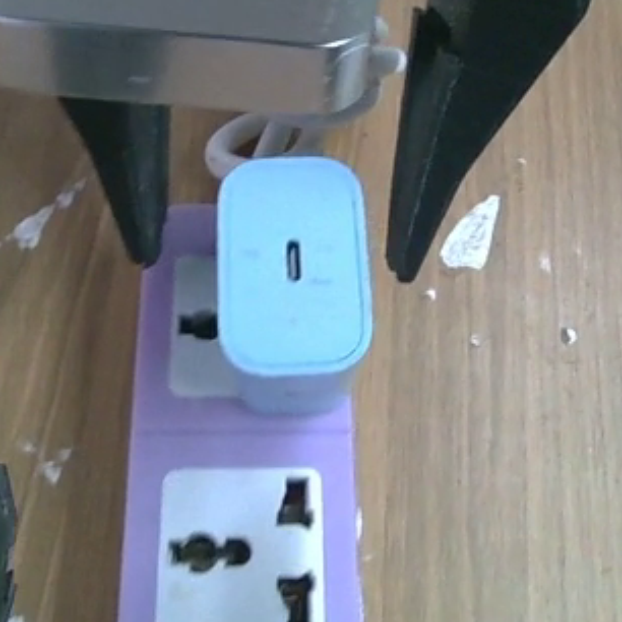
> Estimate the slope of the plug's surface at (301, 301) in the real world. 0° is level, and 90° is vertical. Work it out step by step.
Normal (right, down, forward): x=0.03, y=-0.26, z=-0.96
Up: x=0.10, y=-0.33, z=-0.94
Result: 6°.
